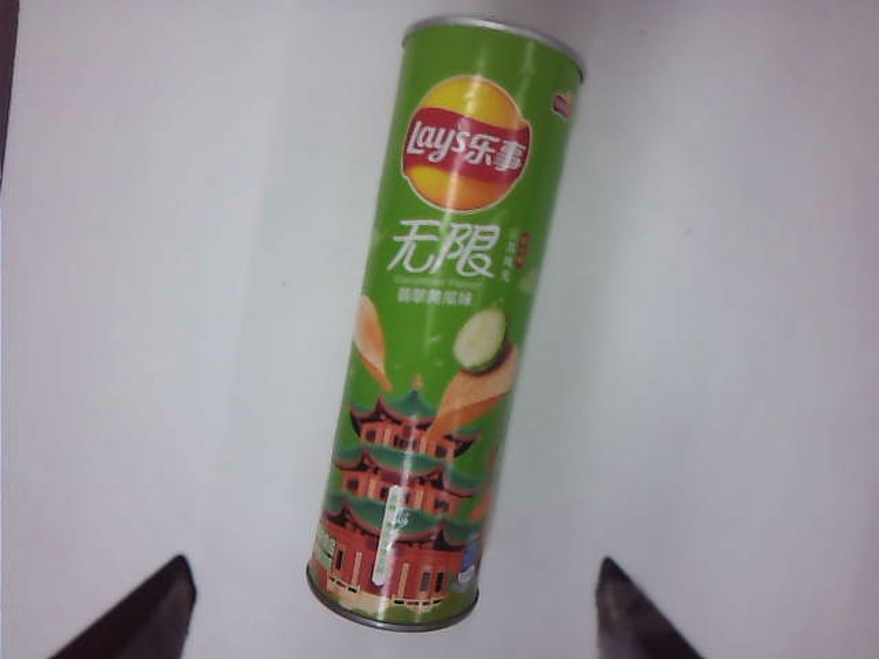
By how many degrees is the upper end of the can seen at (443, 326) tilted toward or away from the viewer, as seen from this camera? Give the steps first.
Ends: upper (501, 21); lower (385, 629)
Axis, lower to upper (right, down, forward): (0.19, -0.98, -0.08)
Result: 5 degrees toward the viewer

